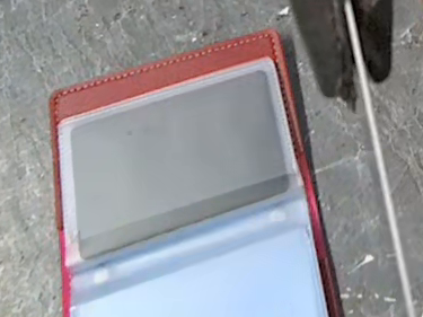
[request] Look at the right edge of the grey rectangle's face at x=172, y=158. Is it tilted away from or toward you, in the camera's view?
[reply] Toward me
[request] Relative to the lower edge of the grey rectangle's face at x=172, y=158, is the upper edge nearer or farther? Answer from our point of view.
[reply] Farther
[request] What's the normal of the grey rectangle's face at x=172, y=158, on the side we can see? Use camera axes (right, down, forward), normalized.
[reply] [-0.24, -0.27, -0.93]
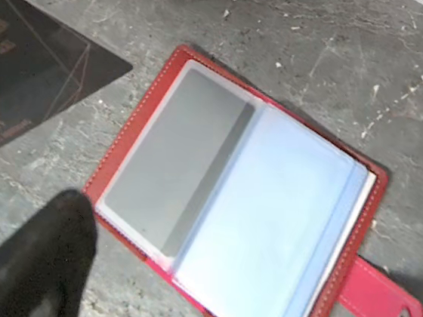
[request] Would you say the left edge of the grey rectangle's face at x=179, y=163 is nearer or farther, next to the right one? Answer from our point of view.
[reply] Farther
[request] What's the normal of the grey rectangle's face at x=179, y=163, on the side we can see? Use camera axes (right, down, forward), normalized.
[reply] [-0.37, -0.19, -0.91]
